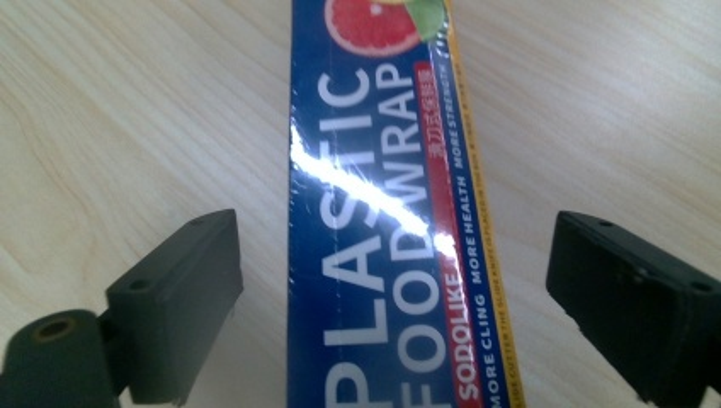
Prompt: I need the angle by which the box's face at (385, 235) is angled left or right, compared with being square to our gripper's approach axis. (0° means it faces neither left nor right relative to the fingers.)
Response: 3° left

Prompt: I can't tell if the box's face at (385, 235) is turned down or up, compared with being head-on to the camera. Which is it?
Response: up

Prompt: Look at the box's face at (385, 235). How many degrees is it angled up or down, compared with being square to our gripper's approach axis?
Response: 35° up

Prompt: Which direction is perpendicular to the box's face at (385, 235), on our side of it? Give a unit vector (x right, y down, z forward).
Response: [-0.03, -0.30, -0.95]

